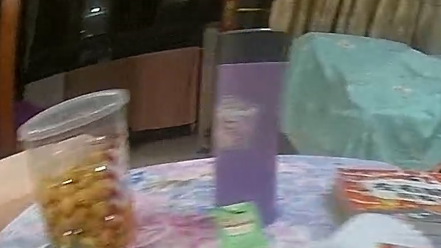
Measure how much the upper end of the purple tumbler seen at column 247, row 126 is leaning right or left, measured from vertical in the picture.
3 deg right.
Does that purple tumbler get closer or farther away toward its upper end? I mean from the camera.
Closer.
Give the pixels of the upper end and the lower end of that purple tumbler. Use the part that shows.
column 256, row 29 and column 245, row 225
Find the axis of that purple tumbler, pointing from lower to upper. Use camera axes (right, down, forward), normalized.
x=-0.03, y=-0.99, z=-0.14
